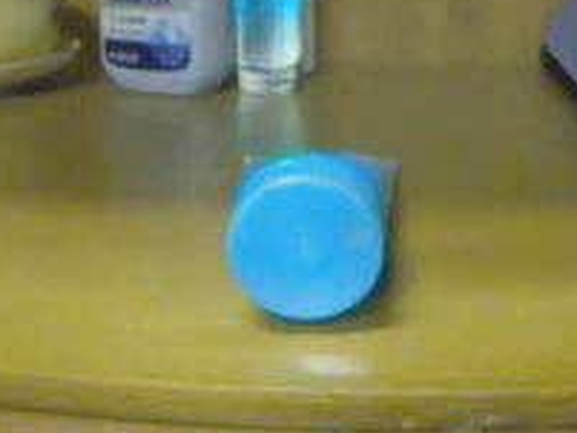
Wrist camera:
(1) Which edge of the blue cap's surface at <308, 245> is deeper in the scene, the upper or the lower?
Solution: Lower
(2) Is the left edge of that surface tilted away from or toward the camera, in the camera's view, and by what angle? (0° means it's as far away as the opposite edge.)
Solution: Away by 4°
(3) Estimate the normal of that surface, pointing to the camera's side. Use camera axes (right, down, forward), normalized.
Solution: (-0.09, 0.29, -0.95)
